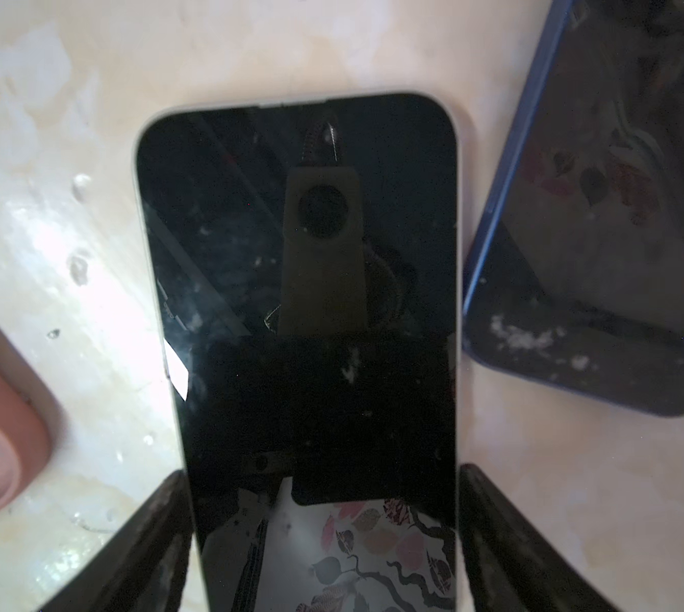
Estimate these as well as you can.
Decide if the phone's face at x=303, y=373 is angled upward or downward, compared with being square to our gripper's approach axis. Up.
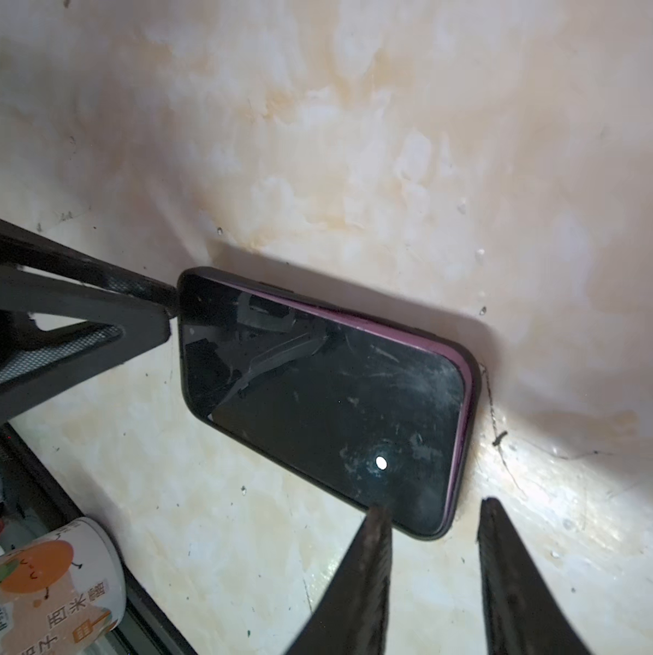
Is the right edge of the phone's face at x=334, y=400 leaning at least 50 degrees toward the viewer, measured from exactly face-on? Nope.
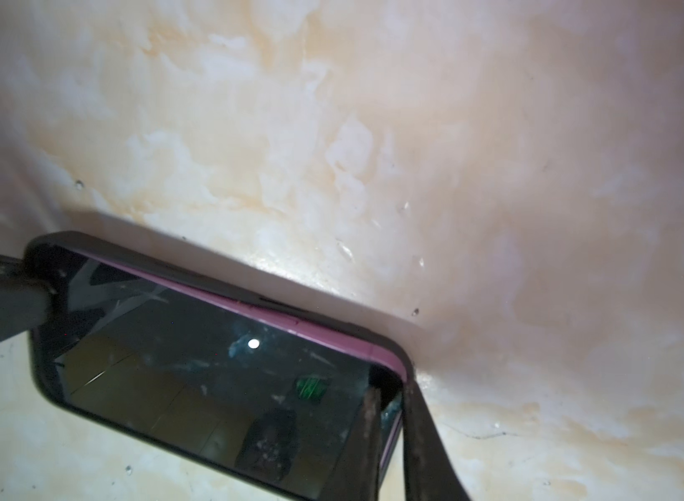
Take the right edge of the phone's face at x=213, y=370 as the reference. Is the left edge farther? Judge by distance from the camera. Yep.
